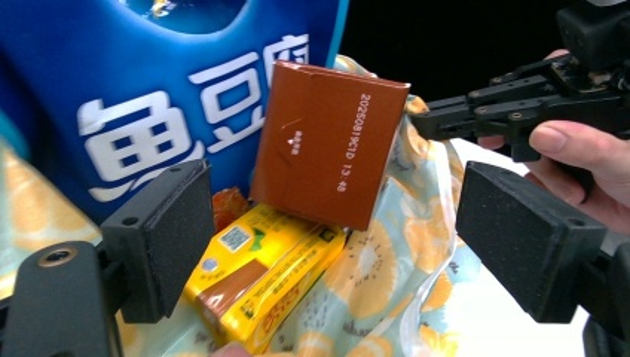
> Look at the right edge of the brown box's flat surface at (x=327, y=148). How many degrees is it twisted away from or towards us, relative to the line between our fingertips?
towards by 9 deg
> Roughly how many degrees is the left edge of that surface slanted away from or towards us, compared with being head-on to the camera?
away by 7 deg
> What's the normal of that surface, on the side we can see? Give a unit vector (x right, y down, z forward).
(-0.16, 0.21, -0.96)
